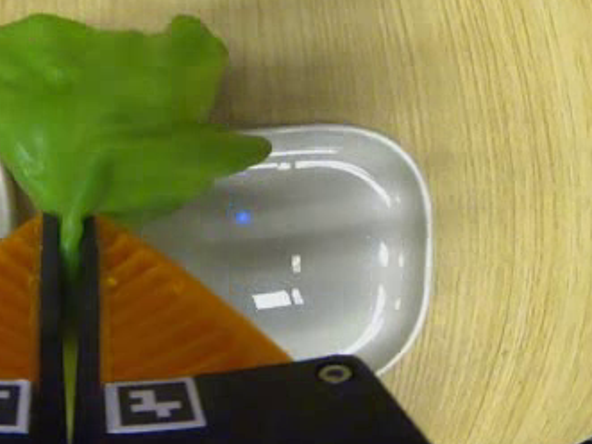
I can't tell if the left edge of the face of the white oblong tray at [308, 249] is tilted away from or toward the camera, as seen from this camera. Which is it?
toward
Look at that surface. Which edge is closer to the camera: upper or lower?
upper
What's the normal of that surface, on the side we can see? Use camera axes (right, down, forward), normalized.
x=0.14, y=0.09, z=-0.99
